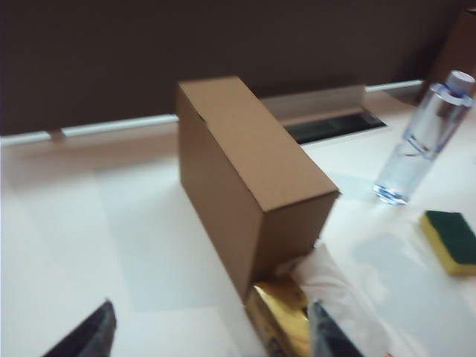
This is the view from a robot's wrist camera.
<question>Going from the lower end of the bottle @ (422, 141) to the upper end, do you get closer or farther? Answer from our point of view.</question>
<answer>Closer</answer>
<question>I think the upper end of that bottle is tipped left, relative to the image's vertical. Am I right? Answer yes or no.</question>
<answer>No</answer>
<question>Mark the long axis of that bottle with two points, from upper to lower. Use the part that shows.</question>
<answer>(464, 73) and (384, 202)</answer>
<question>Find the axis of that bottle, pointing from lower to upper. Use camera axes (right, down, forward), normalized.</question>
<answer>[0.13, -0.72, -0.68]</answer>
